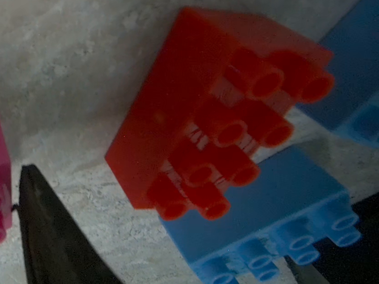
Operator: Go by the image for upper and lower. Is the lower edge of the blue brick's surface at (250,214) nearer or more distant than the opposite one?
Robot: nearer
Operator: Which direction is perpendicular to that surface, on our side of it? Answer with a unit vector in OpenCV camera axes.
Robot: [-0.16, -0.48, -0.86]
